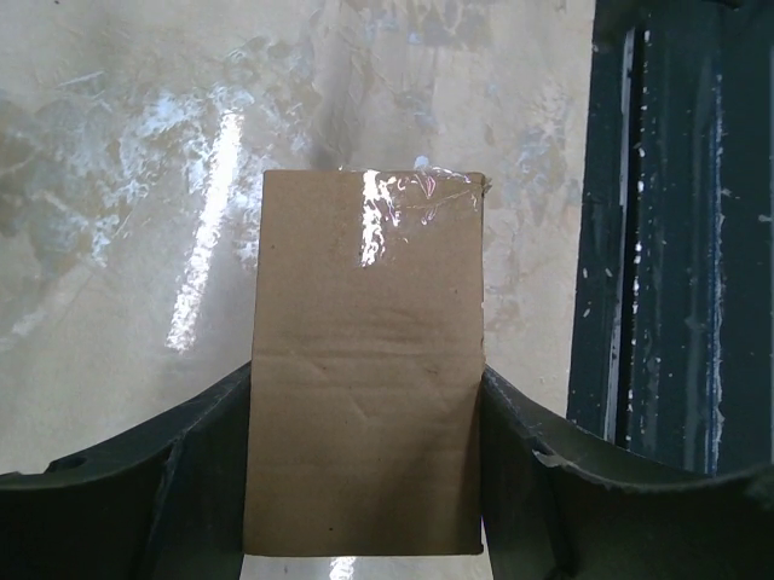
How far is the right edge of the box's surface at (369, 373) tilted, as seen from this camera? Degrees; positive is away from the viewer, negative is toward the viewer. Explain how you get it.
Normal (right, down, forward): [0.08, -0.14, -0.99]
Result: 2
